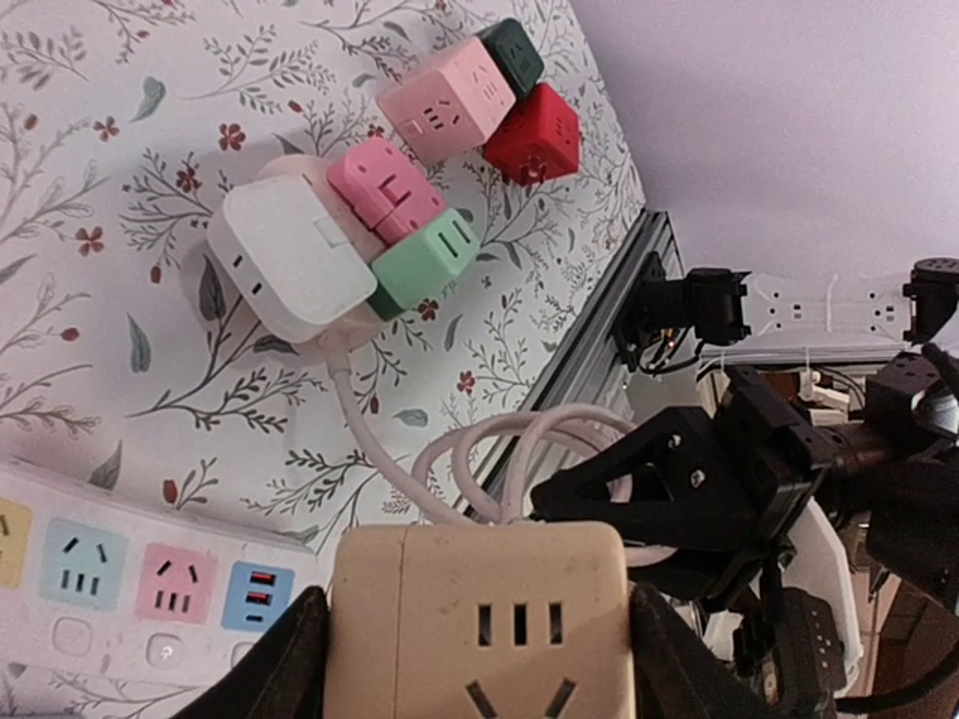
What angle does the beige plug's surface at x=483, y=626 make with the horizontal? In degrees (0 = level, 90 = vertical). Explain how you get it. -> Normal (right, down, forward): [-0.01, -0.46, -0.89]
Up: [0.77, -0.03, -0.63]
Result: 55°
